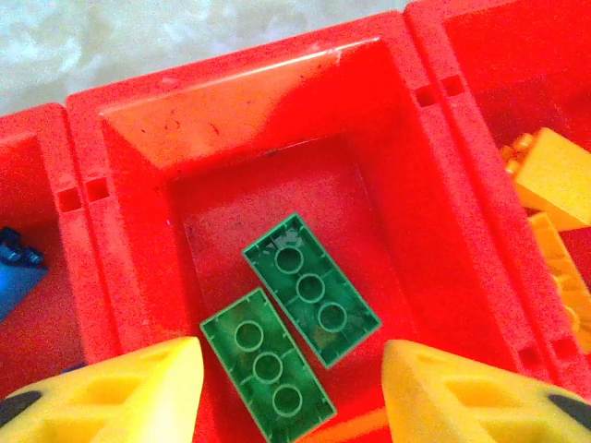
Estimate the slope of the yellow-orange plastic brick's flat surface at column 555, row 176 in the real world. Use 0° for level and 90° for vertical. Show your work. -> Normal (right, down, forward): [0.04, -0.18, -0.98]
Up: [0.02, -0.19, -0.98]
Result: 1°.
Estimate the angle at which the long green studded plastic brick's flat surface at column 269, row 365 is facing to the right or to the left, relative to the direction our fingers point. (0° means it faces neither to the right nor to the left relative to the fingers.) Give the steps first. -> Normal (right, down, forward): [0.02, -0.15, -0.99]
Fingers: [-0.01, -0.43, 0.90]
Result: 0°.
